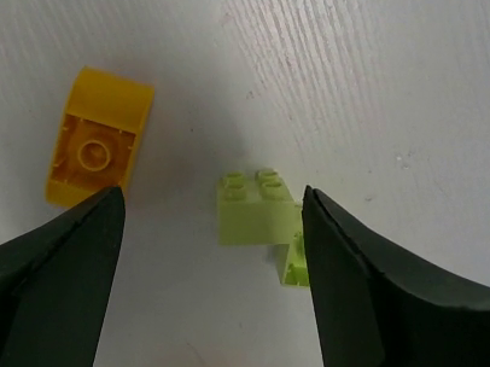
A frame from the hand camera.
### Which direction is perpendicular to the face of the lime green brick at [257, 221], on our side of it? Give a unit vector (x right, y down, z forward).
[0.09, 0.26, -0.96]

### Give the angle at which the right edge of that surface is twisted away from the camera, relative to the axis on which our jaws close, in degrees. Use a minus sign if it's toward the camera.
4

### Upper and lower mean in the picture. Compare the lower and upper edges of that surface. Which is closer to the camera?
the upper edge

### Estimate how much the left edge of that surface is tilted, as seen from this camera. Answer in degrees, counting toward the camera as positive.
7

